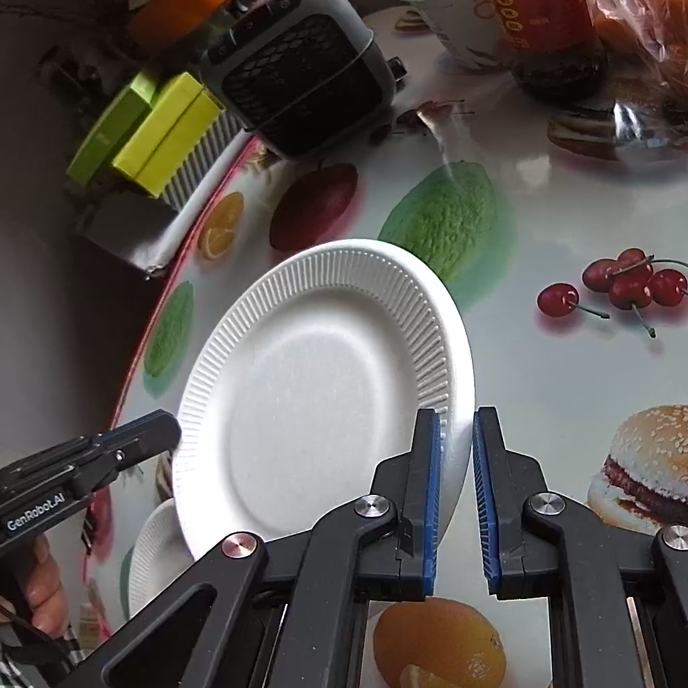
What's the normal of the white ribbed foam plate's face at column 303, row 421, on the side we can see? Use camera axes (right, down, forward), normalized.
[-0.61, -0.37, -0.70]
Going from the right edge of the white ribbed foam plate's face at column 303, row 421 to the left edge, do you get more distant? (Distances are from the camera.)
Yes.
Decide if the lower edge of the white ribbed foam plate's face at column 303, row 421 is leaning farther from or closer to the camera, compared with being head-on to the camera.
Closer to the camera.
